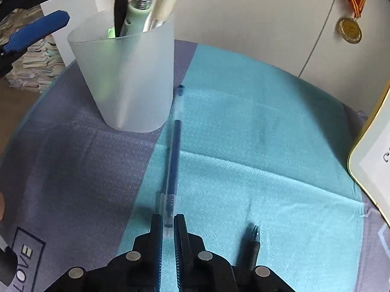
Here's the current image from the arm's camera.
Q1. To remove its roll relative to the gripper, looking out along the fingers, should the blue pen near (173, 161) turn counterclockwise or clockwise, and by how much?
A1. turn it 7 degrees counterclockwise

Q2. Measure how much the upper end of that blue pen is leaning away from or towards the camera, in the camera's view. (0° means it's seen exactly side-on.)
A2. 32 degrees away

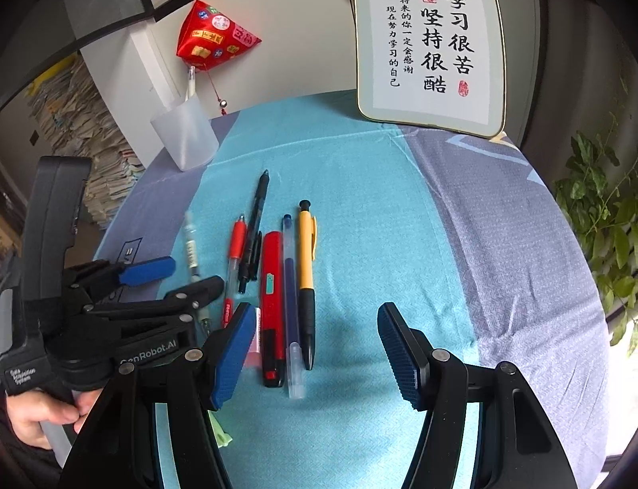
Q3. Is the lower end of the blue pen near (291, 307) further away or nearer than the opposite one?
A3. nearer

